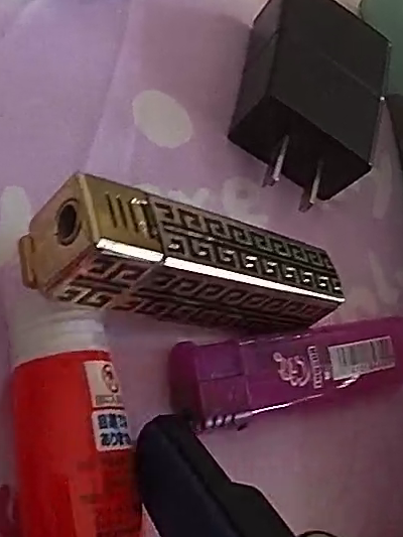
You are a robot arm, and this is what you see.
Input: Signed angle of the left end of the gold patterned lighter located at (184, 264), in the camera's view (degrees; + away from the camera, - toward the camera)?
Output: -46
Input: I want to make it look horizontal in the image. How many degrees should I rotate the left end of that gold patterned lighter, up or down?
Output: turn it down by 14°
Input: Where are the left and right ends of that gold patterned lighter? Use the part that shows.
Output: (23, 227) and (343, 305)
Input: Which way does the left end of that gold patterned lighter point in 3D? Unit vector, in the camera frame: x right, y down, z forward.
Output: (-0.71, -0.17, -0.69)
